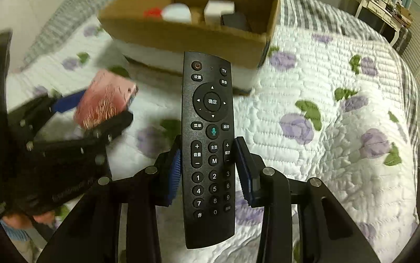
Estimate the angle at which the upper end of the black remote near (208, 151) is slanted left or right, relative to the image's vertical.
0 deg.
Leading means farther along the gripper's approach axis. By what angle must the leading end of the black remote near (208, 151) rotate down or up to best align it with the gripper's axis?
Turn it 60 deg down.
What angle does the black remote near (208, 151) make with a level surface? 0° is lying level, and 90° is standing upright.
16 deg.
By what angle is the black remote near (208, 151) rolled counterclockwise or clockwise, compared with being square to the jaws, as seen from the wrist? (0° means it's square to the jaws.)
0 deg.
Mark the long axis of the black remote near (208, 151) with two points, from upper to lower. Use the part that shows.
(208, 51) and (208, 249)
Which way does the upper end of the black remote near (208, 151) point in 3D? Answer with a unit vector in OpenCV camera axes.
[0.00, -1.00, 0.06]
